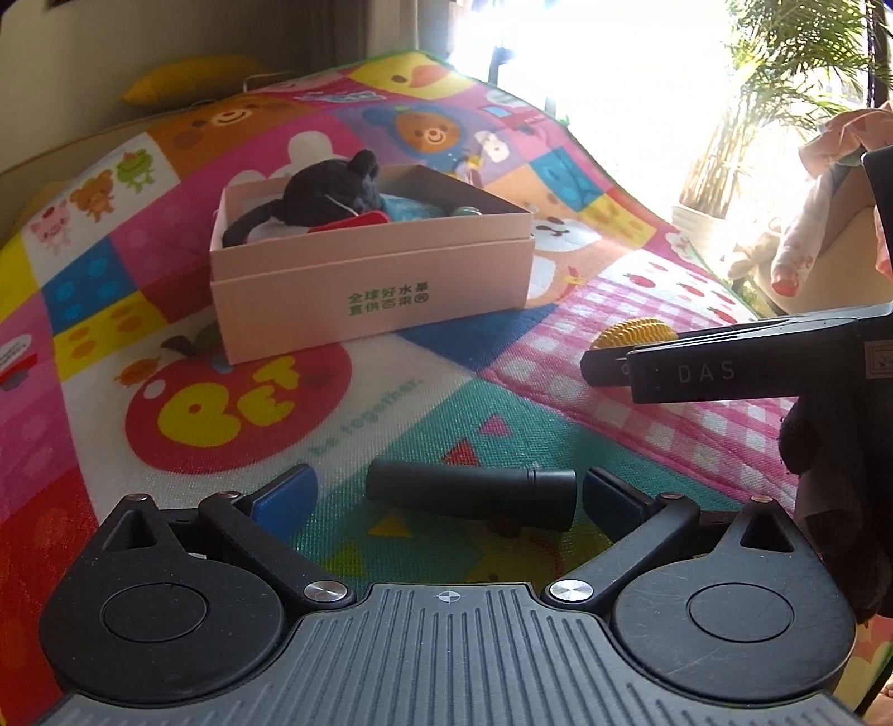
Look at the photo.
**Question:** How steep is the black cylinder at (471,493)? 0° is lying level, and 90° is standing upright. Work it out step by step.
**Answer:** Ends: right (576,501); left (365,479)
Axis, left to right (right, down, forward): (0.96, 0.03, -0.29)
Up: (0.05, -0.81, -0.58)
Result: 11°

